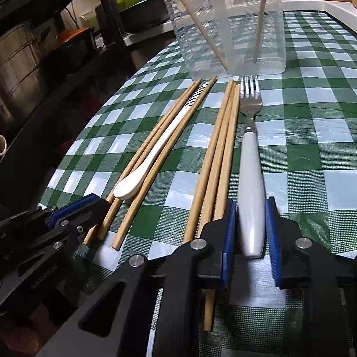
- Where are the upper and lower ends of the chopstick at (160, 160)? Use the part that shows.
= (216, 77) and (115, 249)
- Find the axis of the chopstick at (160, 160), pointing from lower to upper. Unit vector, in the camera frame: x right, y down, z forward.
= x=0.42, y=-0.80, z=0.42
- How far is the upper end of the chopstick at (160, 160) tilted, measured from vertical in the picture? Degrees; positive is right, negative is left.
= 31
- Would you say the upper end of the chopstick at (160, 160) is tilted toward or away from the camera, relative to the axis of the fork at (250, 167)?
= toward the camera
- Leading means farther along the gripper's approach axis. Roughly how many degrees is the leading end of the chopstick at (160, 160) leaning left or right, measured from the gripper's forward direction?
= 16° right
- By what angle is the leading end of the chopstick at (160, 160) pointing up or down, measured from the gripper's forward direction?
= 35° up
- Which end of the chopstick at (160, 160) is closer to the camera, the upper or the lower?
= the lower end
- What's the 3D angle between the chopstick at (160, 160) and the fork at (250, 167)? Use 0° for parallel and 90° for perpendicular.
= 14°
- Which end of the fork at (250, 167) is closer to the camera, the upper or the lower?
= the lower end
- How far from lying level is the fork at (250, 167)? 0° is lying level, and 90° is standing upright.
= 3°
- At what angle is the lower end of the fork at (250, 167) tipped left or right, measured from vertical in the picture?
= 0°
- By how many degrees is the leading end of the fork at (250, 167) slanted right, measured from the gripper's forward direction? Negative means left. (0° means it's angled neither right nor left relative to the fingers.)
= 0
